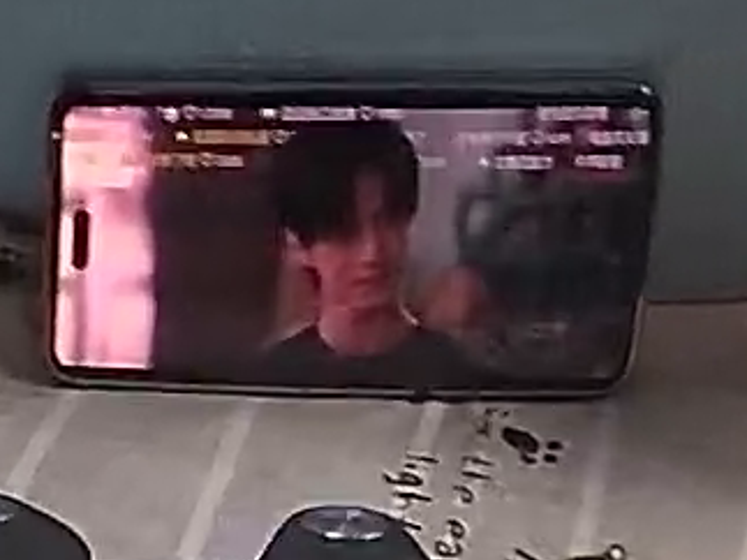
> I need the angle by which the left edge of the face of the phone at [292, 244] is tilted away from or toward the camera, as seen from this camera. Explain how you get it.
Normal (right, down, forward): x=0.10, y=0.28, z=-0.96
Result: 3° toward the camera
